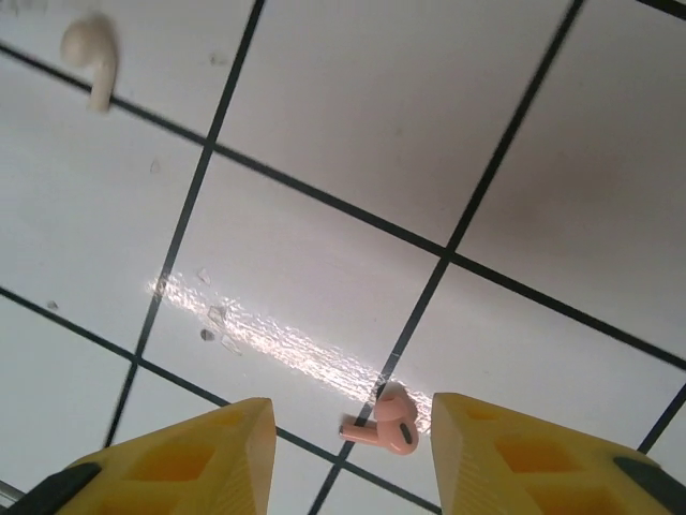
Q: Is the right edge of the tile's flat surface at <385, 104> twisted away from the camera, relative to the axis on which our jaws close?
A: No
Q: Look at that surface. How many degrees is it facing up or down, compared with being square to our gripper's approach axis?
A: Up by 15°
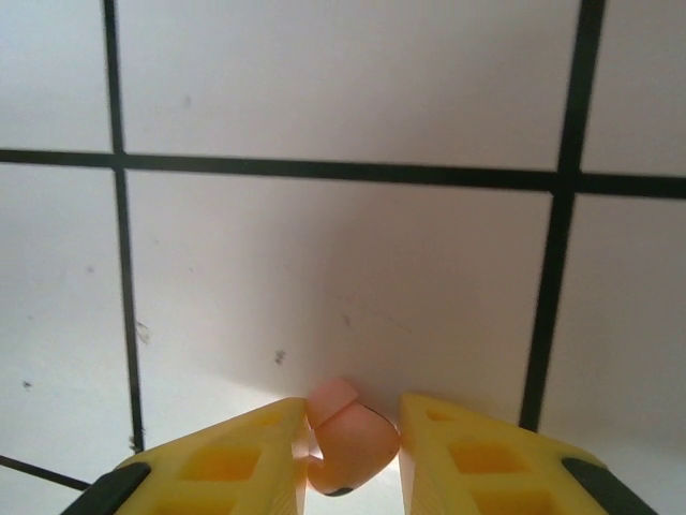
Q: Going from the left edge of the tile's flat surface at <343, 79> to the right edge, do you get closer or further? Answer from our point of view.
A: Closer
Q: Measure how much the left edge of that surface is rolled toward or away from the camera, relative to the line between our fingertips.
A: Away from the camera by 17°
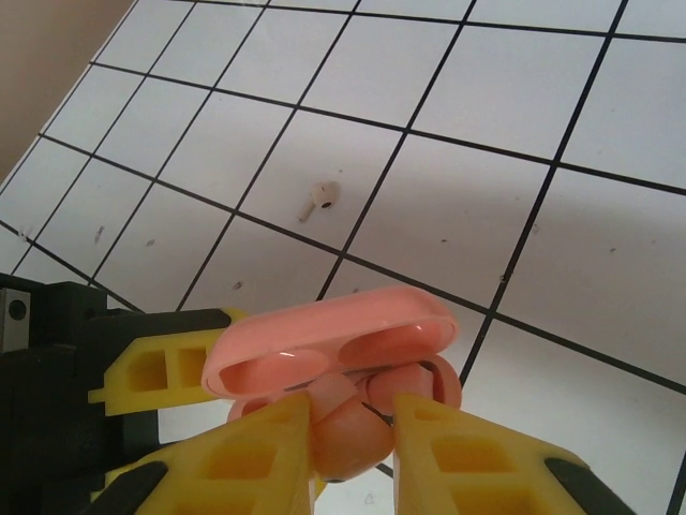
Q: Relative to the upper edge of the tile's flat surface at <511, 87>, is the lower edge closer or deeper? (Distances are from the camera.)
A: Closer
